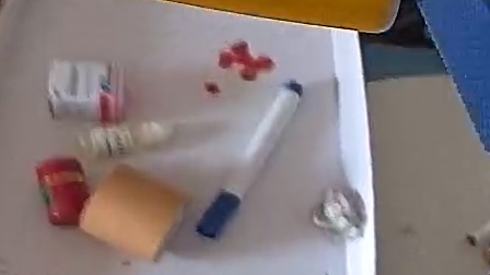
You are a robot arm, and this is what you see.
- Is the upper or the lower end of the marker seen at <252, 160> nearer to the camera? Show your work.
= Ends: upper <298, 81>; lower <204, 237>
Axis, lower to upper (right, down, forward): x=0.43, y=-0.76, z=0.48
Result: The lower end.
